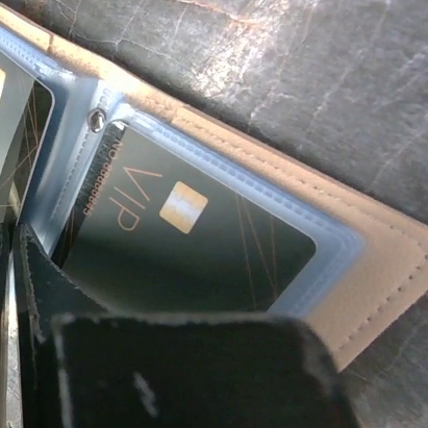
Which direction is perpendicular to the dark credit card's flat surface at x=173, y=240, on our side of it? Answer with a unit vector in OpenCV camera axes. (-0.33, 0.21, -0.92)
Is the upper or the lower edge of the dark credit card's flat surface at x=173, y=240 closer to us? The upper edge
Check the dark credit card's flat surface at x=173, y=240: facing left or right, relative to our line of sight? Left
